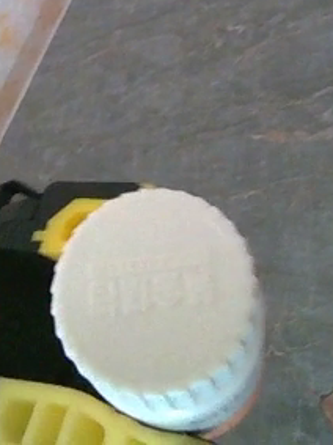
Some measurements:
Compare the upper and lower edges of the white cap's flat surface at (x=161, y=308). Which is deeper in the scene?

The upper edge

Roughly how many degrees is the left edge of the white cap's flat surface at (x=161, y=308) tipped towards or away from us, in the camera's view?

Away from us by 7°

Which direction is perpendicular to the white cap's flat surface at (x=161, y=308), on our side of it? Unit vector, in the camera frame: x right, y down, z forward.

(-0.11, -0.34, -0.93)

